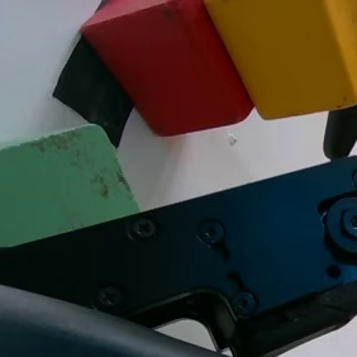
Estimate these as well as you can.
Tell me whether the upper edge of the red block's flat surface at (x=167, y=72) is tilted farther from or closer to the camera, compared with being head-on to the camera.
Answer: Closer.
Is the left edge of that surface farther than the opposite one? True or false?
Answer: True.
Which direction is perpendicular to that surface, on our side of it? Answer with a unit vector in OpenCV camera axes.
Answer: (-0.43, 0.64, -0.63)
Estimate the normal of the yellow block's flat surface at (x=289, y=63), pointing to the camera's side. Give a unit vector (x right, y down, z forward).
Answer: (-0.44, 0.56, -0.70)
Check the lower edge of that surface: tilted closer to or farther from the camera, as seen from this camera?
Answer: Farther.
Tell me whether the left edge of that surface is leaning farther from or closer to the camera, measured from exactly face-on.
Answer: Farther.
